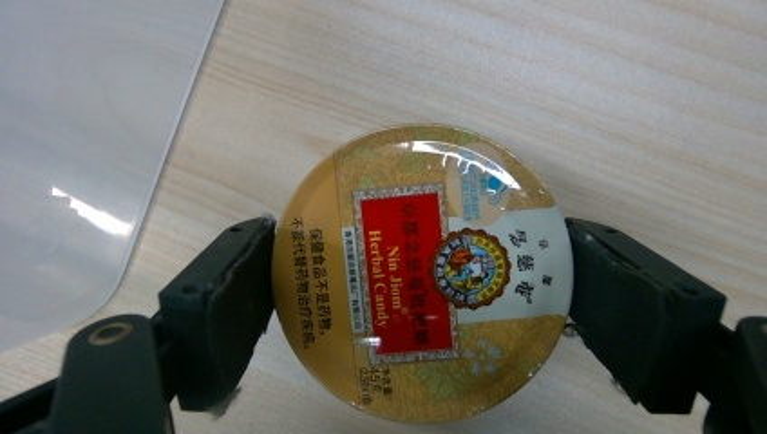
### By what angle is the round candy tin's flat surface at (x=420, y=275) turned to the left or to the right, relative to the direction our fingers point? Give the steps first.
Normal (right, down, forward): [-0.04, 0.02, -1.00]
Fingers: [-0.01, -0.30, 0.96]
Result: 3 degrees to the left

